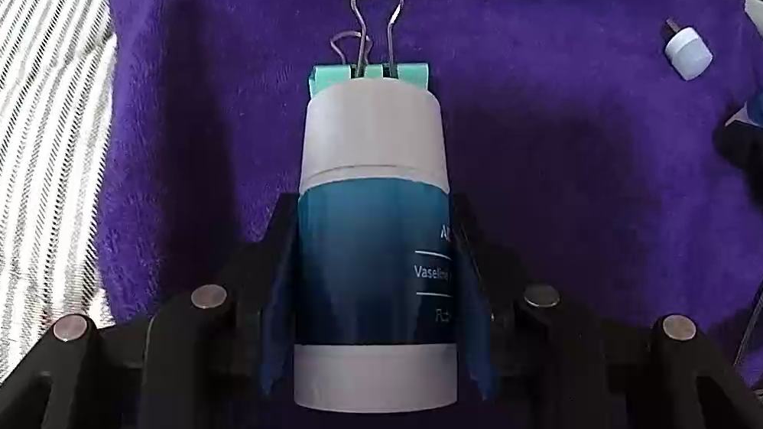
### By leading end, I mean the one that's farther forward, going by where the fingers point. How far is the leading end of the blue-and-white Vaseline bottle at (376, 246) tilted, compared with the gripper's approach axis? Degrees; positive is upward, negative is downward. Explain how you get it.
Ends: upper (372, 77); lower (380, 412)
Axis, lower to upper (right, down, forward): [-0.03, -0.97, 0.26]
Fingers: [-0.03, -0.51, 0.86]
Result: 44

